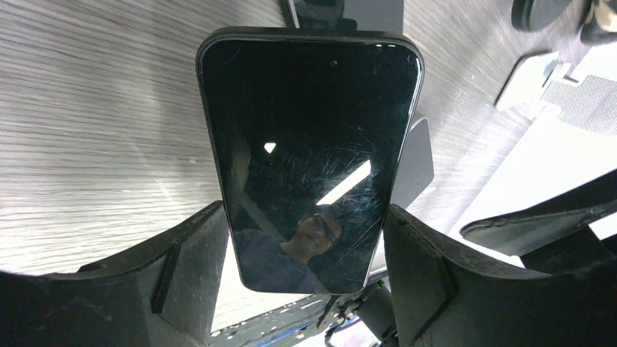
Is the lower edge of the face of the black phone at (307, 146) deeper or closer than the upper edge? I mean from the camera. Deeper
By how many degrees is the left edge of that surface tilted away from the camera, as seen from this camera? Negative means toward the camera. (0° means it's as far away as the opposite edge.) 0
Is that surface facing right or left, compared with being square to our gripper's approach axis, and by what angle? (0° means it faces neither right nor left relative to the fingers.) 0 degrees
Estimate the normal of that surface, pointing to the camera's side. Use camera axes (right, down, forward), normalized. [0.00, 0.66, -0.75]
